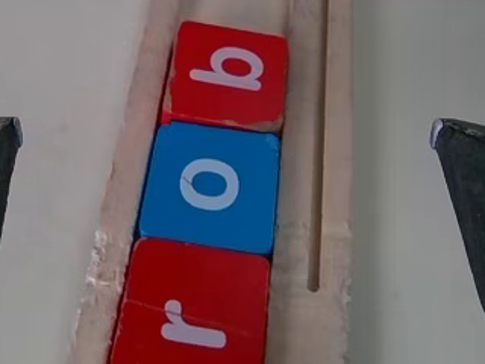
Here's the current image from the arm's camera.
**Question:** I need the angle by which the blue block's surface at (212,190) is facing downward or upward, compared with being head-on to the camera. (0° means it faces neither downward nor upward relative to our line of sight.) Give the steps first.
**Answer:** Normal (right, down, forward): (0.12, -0.41, -0.90)
Result: 24 deg upward

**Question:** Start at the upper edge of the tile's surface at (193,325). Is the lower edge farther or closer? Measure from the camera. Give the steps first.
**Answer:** Normal (right, down, forward): (0.12, -0.40, -0.91)
Result: closer

